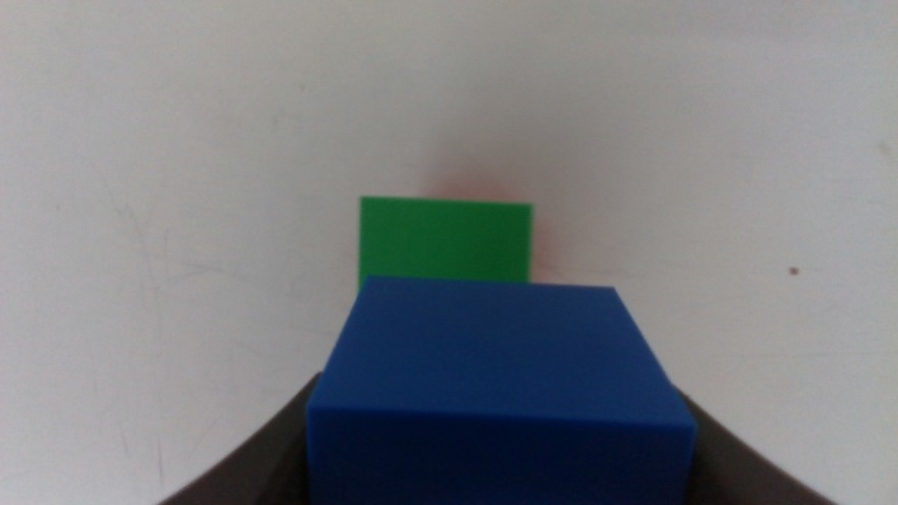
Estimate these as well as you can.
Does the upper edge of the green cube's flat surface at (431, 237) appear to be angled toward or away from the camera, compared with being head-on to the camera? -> Away from the camera
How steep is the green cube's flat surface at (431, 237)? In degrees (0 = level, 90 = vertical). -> 14°
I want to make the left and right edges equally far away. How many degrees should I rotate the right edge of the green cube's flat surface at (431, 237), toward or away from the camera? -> Turn it 4° toward the camera
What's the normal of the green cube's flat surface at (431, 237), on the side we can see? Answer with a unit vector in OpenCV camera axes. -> (0.09, -0.15, -0.98)
